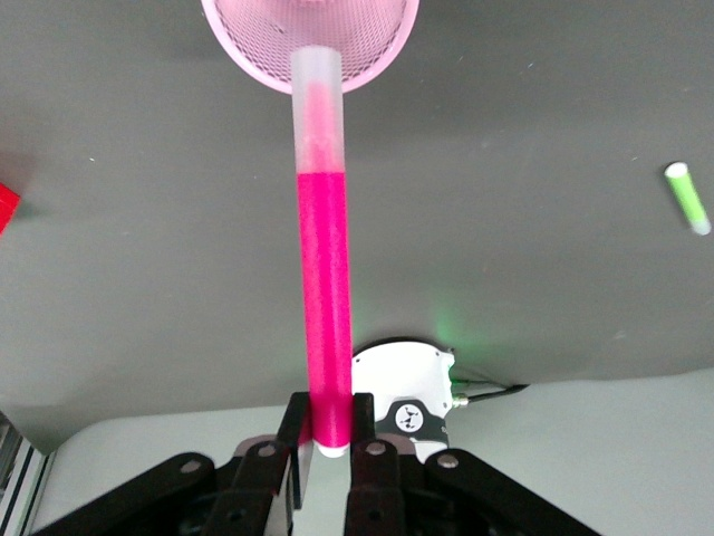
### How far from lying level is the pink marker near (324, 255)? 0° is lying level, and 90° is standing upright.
45°

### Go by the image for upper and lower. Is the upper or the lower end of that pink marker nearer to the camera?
The upper end

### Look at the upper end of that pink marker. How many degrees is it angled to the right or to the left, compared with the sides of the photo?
3° to the left

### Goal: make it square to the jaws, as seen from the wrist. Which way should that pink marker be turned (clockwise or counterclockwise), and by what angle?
Turn it 1° clockwise

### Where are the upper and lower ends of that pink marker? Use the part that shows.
(314, 47) and (334, 456)

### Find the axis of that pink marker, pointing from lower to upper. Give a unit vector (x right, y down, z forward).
(-0.04, -0.99, -0.16)

